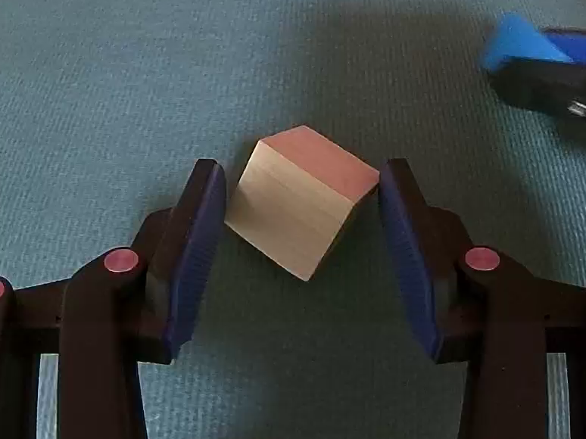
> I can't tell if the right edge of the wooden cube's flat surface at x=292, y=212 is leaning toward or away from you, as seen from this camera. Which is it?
Toward
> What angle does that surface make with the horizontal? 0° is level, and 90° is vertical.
49°
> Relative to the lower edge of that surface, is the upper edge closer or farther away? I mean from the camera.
Closer
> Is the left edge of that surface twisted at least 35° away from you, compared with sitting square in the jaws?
No
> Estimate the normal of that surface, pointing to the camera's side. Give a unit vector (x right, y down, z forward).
(-0.44, 0.31, -0.84)
